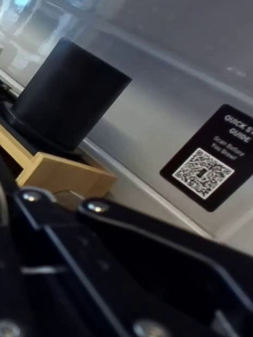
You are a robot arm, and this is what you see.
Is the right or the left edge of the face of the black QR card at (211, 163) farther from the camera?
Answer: left
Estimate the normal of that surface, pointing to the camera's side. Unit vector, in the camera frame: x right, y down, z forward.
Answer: (-0.44, -0.15, -0.89)
